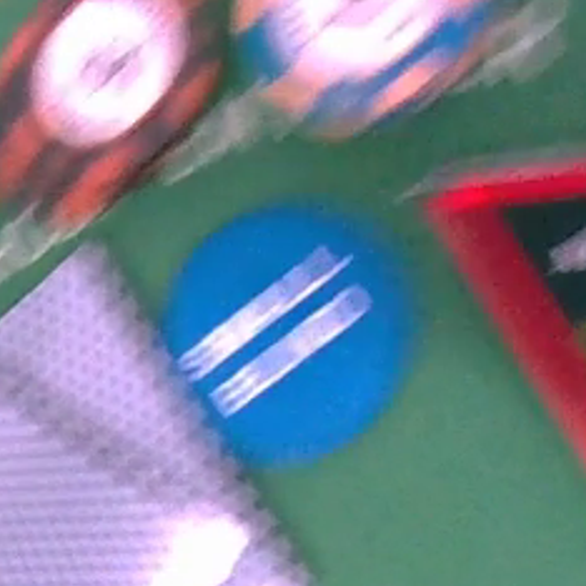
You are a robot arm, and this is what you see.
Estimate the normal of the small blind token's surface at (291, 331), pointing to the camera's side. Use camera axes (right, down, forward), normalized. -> x=-0.18, y=-0.16, z=-0.97
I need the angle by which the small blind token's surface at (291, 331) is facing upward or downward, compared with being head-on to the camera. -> 7 degrees up
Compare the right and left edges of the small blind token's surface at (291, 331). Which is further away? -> left
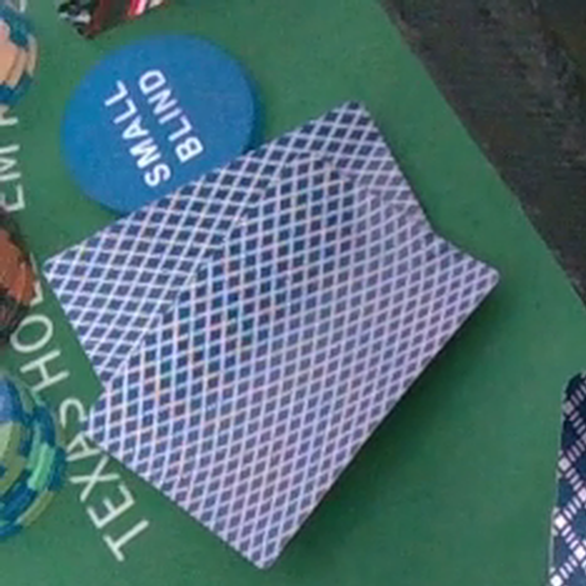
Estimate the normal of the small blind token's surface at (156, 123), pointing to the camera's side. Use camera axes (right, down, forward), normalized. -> x=-0.48, y=-0.44, z=-0.76
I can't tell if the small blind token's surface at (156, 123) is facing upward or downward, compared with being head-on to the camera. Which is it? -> up
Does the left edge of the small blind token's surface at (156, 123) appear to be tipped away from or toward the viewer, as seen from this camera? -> away
